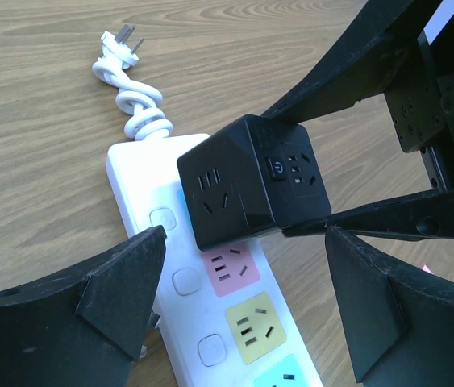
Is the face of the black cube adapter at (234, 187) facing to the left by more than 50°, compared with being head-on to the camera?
no
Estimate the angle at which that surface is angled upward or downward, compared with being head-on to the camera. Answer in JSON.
{"direction": "down", "degrees": 3}
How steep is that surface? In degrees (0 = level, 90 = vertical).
70°
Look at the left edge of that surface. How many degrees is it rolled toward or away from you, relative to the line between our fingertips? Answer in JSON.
{"direction": "away", "degrees": 37}
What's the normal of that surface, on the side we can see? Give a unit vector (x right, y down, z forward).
[-0.68, 0.05, -0.73]
